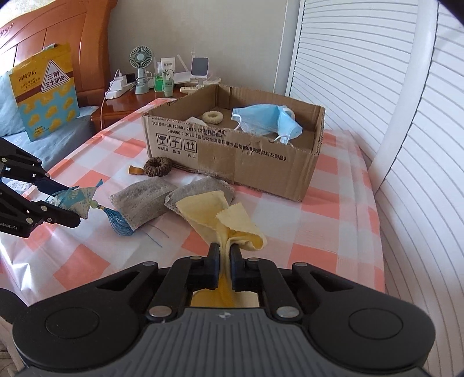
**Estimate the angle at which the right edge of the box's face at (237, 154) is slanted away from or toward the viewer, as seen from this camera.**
toward the viewer by 24°

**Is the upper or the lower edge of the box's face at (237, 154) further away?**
the lower edge

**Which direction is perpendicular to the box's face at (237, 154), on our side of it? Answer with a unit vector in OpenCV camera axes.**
x=-0.38, y=0.59, z=-0.72

